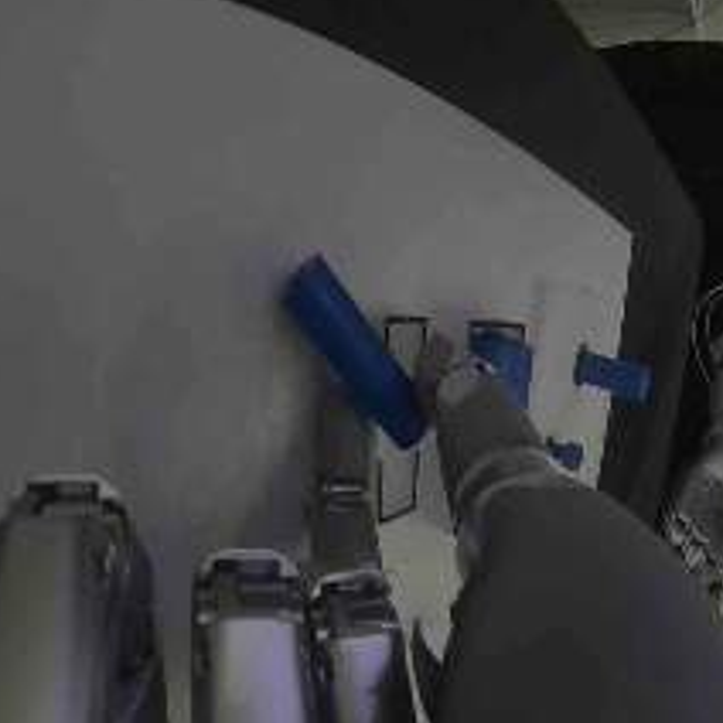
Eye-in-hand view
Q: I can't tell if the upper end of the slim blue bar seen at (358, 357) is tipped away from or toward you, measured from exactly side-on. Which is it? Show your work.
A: Ends: upper (297, 273); lower (418, 440)
Axis, lower to upper (right, down, forward): [-0.63, -0.70, -0.34]
Result: Toward
